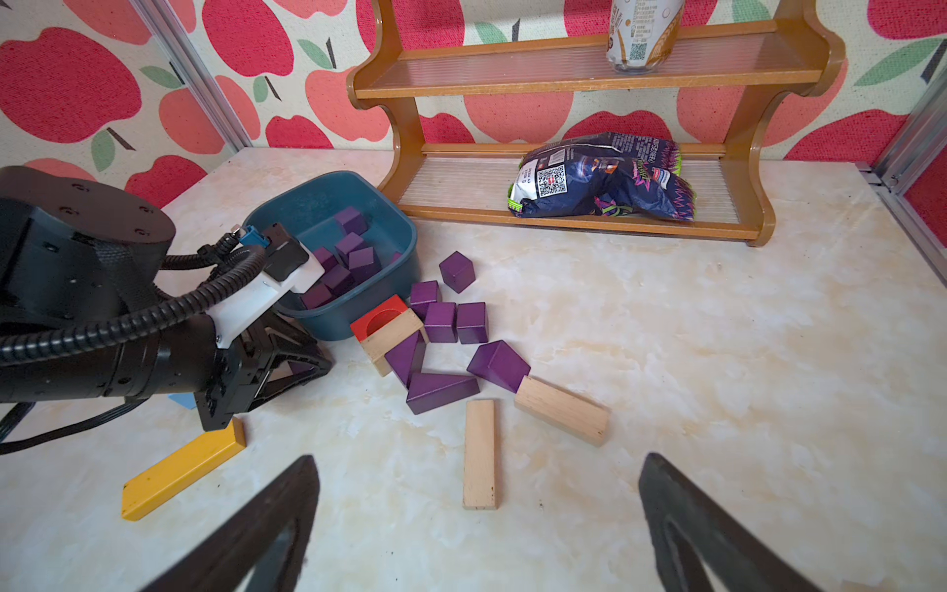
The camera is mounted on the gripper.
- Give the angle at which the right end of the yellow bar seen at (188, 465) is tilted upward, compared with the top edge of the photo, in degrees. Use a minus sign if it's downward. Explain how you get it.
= Ends: right (245, 428); left (118, 511)
Result: 33
